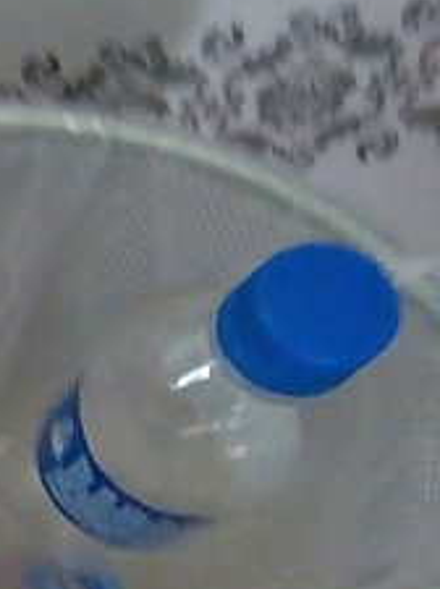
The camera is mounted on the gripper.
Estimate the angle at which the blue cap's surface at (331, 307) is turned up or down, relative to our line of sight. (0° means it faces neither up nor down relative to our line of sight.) 28° up
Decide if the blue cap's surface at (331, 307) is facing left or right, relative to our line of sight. Right
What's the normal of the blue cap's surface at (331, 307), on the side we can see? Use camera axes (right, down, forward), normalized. (0.25, -0.47, -0.85)
